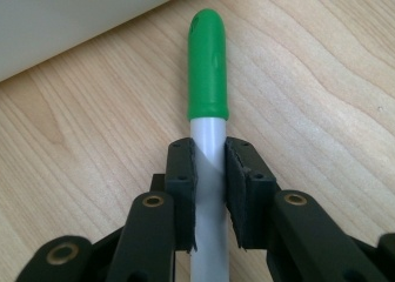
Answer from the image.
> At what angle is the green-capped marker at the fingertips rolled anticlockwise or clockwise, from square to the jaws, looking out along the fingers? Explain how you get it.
Ends: upper (206, 9); lower (208, 119)
Axis, lower to upper (right, down, forward): x=0.00, y=-0.99, z=0.12
Fingers: x=-0.04, y=-0.31, z=0.95
Result: 0°
